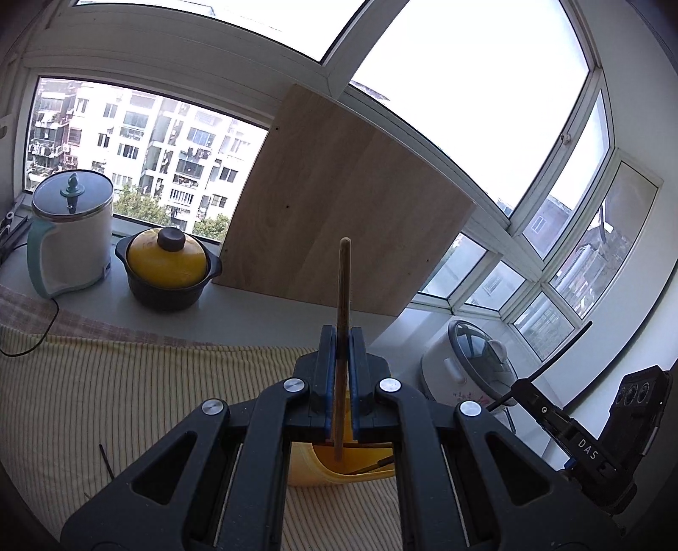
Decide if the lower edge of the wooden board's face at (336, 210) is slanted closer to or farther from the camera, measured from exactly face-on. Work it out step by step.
Normal (right, down, forward): x=0.35, y=0.59, z=-0.73
Result: Farther from the camera
